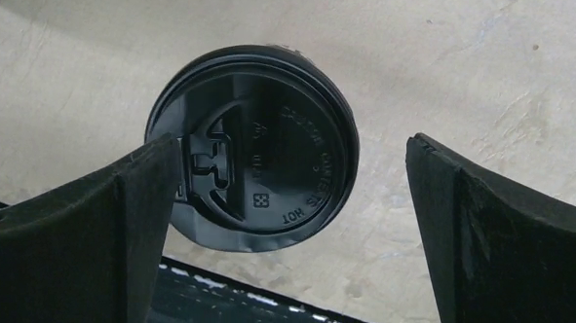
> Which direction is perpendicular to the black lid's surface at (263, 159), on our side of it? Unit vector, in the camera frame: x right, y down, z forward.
[-0.03, 0.41, -0.91]
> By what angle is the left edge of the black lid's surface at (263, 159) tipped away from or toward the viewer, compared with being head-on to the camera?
5° away
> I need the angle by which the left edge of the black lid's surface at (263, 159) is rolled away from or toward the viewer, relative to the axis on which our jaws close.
1° away
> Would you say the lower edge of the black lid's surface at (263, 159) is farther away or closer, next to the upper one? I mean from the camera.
farther away
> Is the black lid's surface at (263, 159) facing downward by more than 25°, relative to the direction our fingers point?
no
